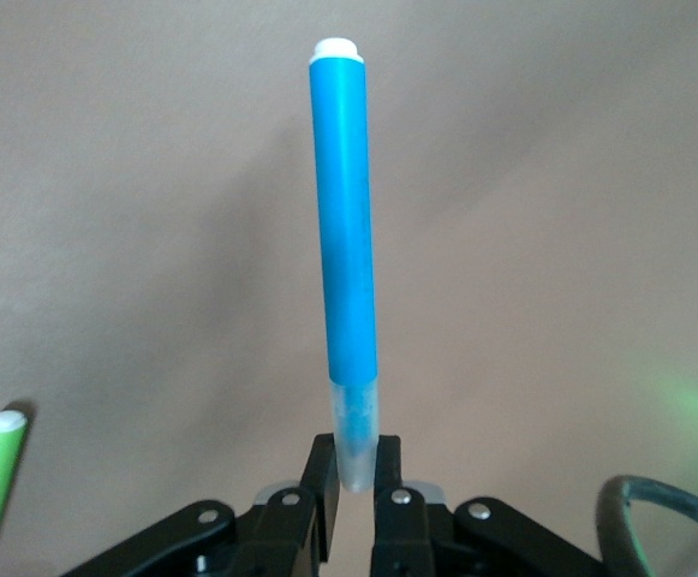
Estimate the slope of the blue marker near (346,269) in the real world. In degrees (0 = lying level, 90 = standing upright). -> 4 degrees
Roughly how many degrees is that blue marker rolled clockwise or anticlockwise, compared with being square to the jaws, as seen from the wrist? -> 0 degrees
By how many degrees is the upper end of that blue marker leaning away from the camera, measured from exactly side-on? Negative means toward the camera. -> -19
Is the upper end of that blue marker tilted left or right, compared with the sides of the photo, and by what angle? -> 3 degrees left
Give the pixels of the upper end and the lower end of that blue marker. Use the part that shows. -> (336,38) and (356,491)
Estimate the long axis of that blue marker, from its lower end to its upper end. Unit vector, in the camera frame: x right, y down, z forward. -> (-0.04, -0.95, -0.30)
